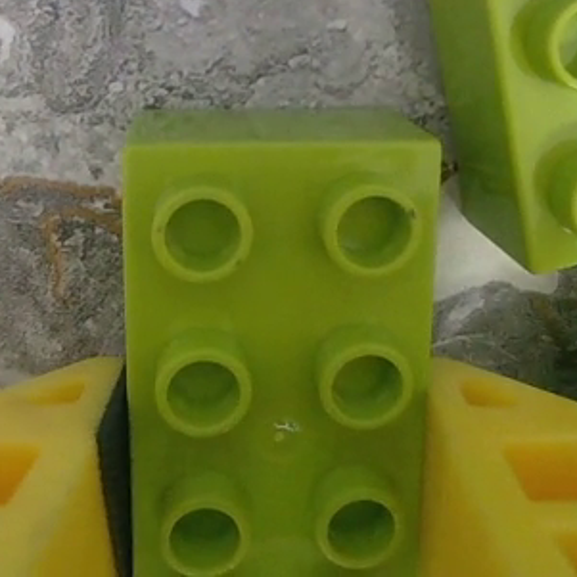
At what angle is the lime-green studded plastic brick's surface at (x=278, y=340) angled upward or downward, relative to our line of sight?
Down by 27 deg.

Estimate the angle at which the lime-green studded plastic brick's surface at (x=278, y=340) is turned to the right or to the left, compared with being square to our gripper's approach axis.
Right by 3 deg.

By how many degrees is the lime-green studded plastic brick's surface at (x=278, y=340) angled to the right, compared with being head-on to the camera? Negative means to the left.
3

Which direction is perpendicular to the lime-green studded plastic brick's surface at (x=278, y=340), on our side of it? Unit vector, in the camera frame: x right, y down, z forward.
[0.07, 0.40, -0.92]

